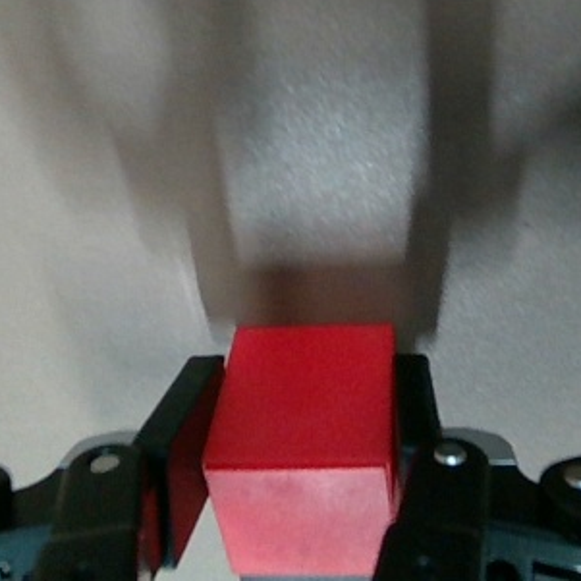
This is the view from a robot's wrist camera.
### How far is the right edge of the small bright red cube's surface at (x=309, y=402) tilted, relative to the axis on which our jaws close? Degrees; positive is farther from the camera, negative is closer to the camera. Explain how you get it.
Normal (right, down, forward): x=-0.06, y=-0.81, z=-0.59
Line between the fingertips: x=1.00, y=-0.01, z=-0.08
Result: -1

